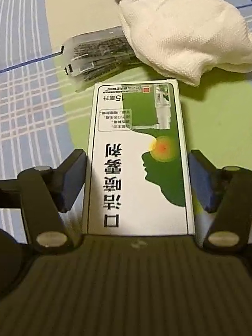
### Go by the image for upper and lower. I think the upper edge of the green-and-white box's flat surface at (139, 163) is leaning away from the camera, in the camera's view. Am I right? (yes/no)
Yes.

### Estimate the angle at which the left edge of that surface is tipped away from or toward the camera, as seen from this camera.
2 degrees away.

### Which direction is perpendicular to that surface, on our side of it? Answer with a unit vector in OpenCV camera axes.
x=-0.07, y=-0.45, z=-0.89

